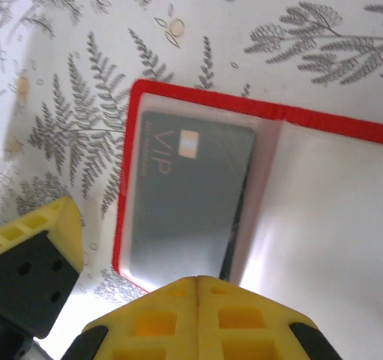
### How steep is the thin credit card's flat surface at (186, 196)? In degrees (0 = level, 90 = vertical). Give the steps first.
Normal (right, down, forward): [-0.52, 0.13, -0.85]
Up: [-0.52, 0.14, -0.84]
Result: 1°

